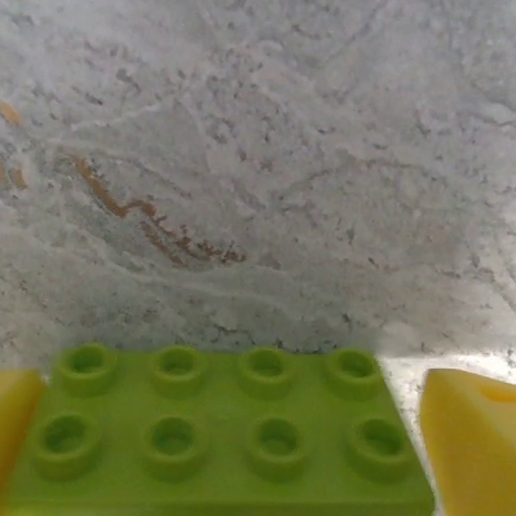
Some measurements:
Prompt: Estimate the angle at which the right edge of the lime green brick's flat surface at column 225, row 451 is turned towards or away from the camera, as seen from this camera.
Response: away from the camera by 3 deg

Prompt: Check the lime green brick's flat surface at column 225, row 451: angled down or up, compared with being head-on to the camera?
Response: up

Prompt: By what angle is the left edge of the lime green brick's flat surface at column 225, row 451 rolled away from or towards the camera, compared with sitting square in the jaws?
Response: towards the camera by 3 deg

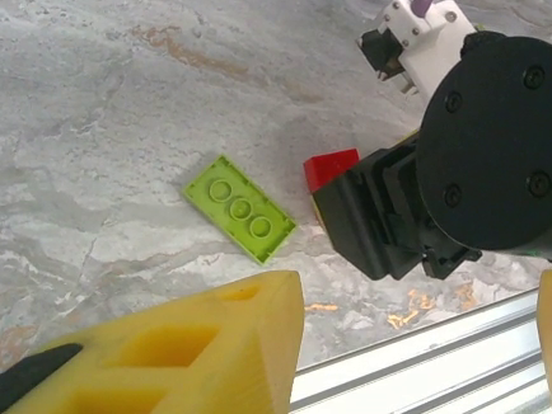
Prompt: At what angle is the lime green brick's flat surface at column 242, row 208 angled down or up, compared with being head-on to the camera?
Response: up by 7 deg

